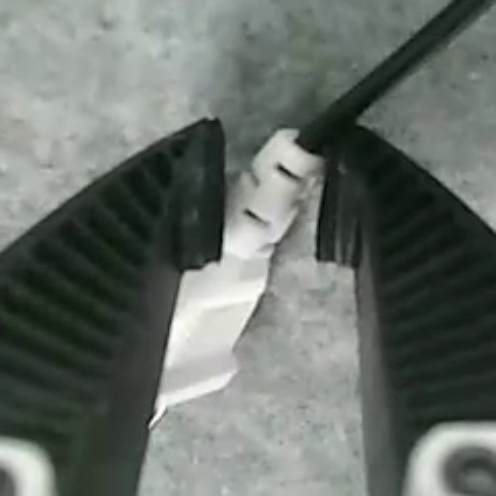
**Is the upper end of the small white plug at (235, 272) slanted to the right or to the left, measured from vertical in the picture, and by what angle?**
23 degrees right.

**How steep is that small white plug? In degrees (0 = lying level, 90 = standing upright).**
3 degrees.

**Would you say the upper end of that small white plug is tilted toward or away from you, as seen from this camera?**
Toward.

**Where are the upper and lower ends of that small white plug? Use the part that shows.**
(296, 132) and (168, 428)

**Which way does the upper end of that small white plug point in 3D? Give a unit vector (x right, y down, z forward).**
x=0.32, y=-0.72, z=-0.62

